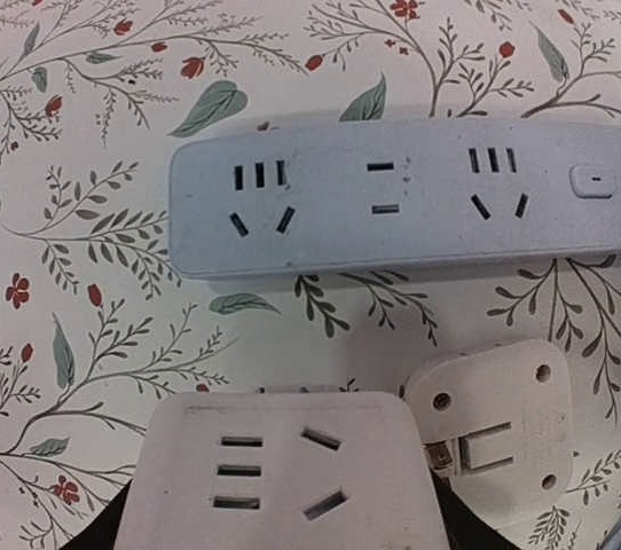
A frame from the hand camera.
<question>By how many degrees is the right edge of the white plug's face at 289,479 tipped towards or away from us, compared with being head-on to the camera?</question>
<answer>away by 3°</answer>
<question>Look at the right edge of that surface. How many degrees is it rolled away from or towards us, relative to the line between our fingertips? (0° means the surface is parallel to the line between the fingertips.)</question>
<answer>away by 2°</answer>
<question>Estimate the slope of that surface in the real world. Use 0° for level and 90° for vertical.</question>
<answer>53°</answer>
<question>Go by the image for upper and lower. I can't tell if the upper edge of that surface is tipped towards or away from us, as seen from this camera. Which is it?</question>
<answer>away</answer>
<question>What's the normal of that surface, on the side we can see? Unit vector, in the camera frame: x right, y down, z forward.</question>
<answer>x=0.07, y=-0.84, z=-0.53</answer>
